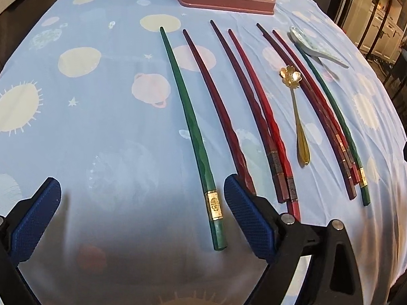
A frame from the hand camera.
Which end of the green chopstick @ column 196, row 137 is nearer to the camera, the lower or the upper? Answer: lower
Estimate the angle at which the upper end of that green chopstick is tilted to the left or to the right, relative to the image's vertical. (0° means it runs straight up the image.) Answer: 15 degrees left
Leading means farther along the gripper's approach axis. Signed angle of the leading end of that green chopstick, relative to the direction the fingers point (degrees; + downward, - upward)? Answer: -38
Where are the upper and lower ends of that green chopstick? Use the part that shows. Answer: column 160, row 27 and column 221, row 250
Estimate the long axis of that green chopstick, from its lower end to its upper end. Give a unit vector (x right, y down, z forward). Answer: [-0.25, -0.89, 0.39]
